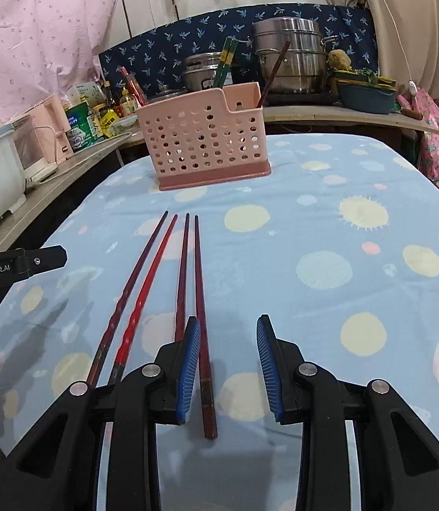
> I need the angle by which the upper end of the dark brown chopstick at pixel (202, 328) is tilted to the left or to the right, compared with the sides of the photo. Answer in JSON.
{"direction": "left", "degrees": 4}
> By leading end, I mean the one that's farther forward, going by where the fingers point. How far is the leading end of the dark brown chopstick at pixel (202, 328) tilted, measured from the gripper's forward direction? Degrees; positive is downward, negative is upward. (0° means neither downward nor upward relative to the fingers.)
-27
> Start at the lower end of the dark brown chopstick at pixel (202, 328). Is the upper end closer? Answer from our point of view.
No
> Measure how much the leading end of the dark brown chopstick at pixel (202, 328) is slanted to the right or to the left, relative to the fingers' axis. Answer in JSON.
{"direction": "left", "degrees": 8}
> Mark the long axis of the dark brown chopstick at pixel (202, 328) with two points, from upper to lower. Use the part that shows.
(196, 215) and (212, 439)
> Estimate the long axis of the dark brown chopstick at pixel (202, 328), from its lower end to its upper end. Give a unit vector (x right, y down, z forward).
[-0.10, -0.64, 0.76]
